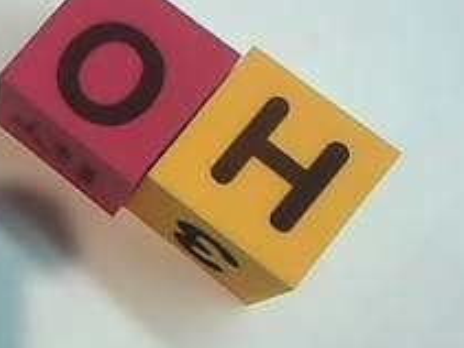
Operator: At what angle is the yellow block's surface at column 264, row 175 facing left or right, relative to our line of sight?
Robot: Right by 15 deg.
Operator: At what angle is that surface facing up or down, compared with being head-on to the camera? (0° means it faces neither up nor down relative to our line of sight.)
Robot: Up by 12 deg.
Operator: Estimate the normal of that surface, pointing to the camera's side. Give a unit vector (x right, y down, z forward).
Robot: [0.22, -0.21, -0.95]
